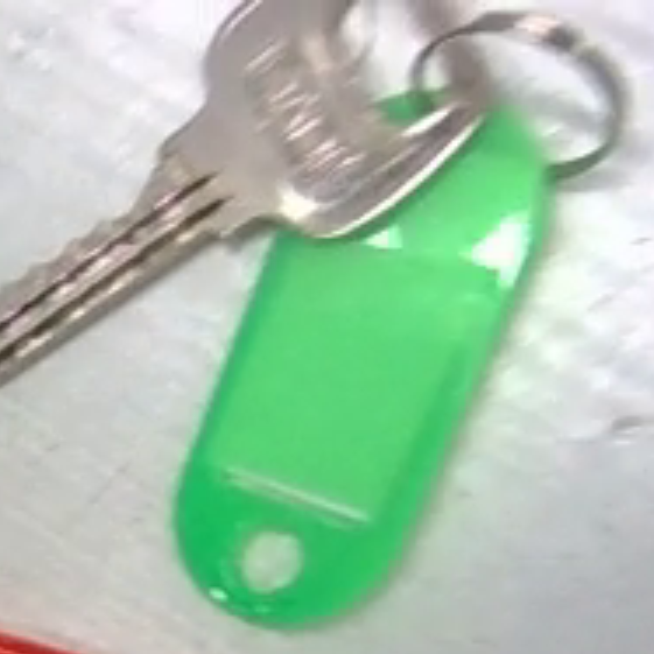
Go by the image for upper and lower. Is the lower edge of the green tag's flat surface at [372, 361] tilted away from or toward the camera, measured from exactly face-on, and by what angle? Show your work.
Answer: Normal (right, down, forward): x=-0.21, y=-0.17, z=-0.96
Result: toward by 9°
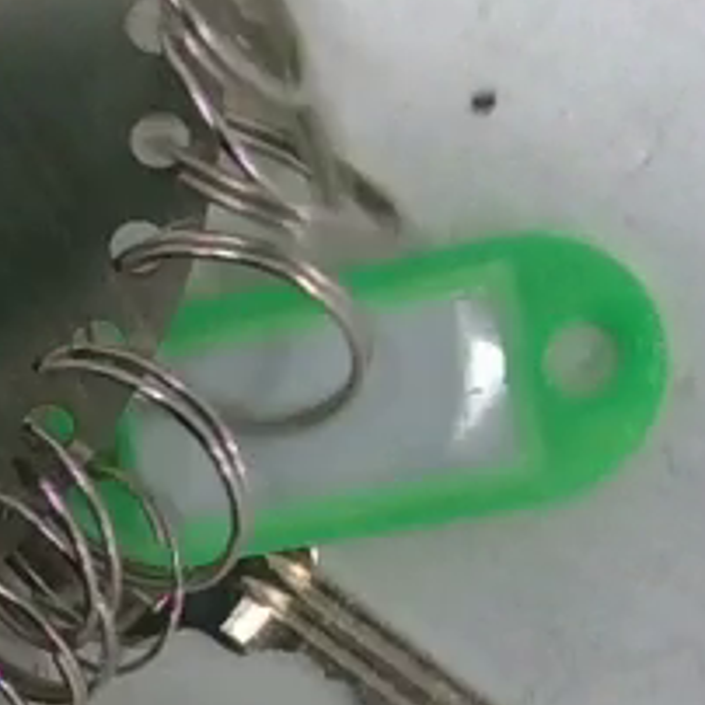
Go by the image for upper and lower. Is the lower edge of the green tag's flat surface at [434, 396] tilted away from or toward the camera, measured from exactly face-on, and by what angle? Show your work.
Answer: Normal (right, down, forward): x=0.09, y=0.19, z=-0.98
Result: away by 13°
